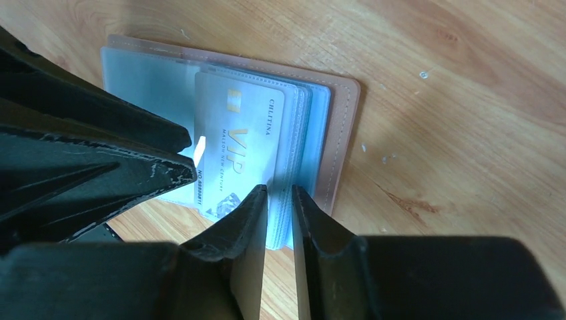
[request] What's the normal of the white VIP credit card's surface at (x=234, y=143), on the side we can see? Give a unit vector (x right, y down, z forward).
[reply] (-0.38, 0.30, -0.88)
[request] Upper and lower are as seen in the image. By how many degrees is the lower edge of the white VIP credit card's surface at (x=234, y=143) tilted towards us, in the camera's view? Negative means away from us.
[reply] -17
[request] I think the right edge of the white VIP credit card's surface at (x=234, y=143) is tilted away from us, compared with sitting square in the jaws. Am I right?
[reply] no
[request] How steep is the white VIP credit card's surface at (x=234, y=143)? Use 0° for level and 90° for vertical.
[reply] 3°
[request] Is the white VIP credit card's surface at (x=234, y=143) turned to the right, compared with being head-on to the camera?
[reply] no
